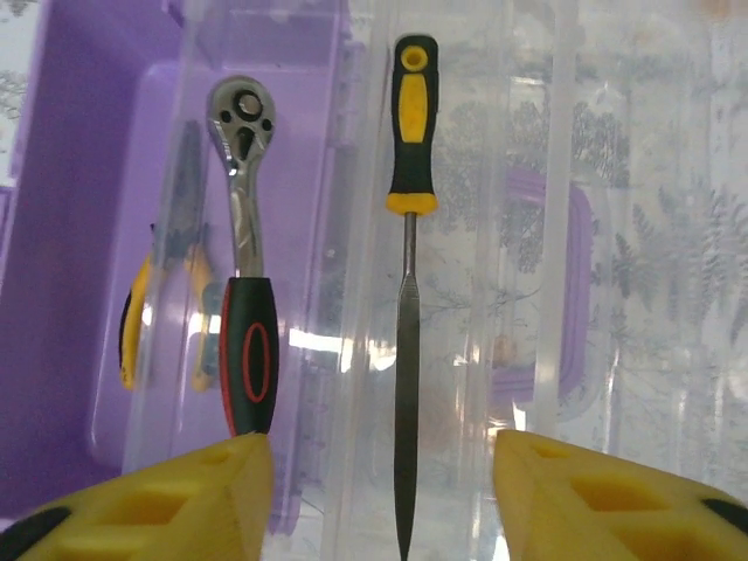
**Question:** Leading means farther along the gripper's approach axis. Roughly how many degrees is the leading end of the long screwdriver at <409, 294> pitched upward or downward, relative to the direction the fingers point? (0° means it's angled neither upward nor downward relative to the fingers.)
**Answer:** 63 degrees up

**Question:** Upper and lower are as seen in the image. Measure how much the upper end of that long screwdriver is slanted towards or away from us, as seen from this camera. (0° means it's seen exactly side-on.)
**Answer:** 1 degree away

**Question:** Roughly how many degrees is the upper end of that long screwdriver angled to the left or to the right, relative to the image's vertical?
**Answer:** 1 degree right

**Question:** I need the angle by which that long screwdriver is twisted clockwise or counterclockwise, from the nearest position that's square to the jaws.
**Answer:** 3 degrees CW

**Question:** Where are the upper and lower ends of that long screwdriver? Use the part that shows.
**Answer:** <414, 35> and <403, 560>

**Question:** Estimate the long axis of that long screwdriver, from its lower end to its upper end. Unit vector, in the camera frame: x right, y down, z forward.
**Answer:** (0.02, -1.00, 0.04)

